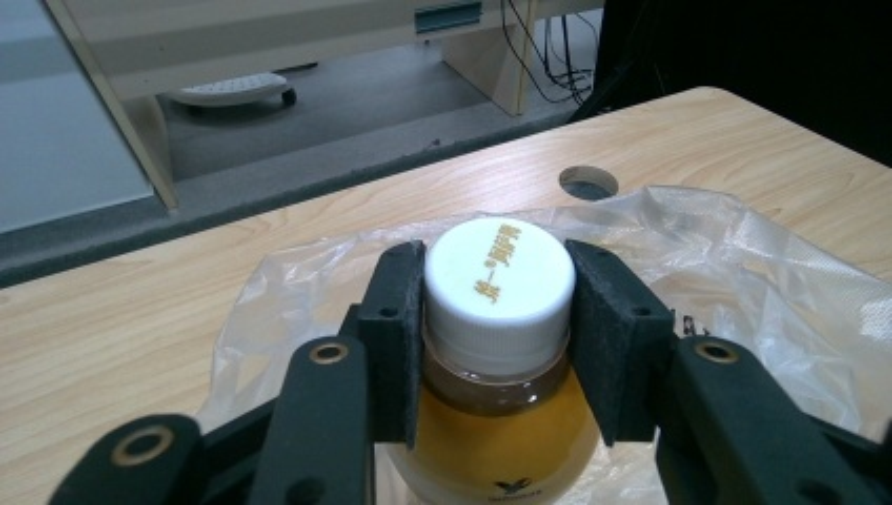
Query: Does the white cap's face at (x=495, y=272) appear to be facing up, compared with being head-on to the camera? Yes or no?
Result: Yes.
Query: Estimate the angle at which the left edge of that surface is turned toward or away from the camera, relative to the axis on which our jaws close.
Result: Toward the camera by 2°.
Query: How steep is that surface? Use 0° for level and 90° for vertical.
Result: 4°.
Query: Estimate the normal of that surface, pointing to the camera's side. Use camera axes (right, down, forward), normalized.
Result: [0.03, -0.75, -0.67]
